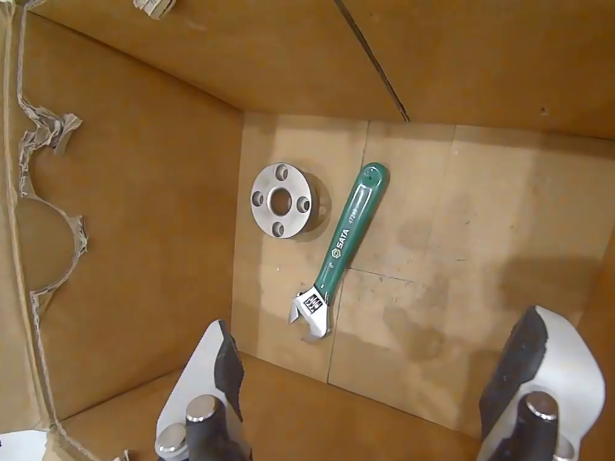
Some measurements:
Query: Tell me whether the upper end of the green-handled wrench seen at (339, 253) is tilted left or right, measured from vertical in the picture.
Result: Right.
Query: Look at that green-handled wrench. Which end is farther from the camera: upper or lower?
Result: Lower.
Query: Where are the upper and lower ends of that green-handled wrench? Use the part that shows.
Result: (381, 164) and (299, 337)
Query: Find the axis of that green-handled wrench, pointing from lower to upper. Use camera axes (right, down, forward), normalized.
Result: (0.39, -0.89, -0.23)
